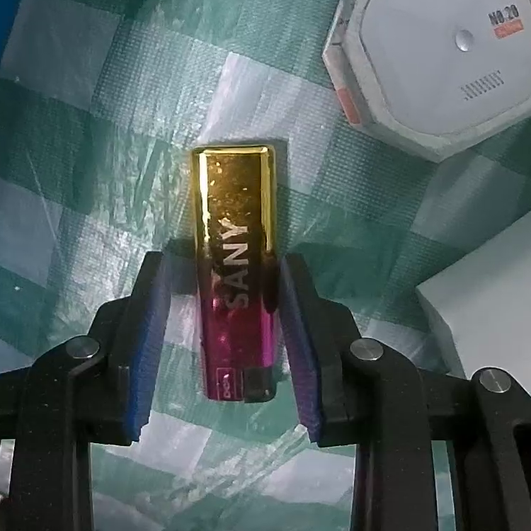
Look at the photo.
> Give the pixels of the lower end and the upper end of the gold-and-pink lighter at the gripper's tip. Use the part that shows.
(240, 403) and (236, 145)
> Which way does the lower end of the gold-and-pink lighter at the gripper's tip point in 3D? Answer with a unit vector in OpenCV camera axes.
x=0.01, y=0.94, z=0.35
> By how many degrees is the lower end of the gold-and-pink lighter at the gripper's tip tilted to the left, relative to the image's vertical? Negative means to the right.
-1
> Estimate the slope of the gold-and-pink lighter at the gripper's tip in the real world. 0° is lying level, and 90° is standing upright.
1°
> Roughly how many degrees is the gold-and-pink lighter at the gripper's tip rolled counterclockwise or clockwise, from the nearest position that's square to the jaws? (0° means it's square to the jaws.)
counterclockwise by 2°
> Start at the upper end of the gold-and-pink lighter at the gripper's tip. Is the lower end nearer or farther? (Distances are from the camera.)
farther
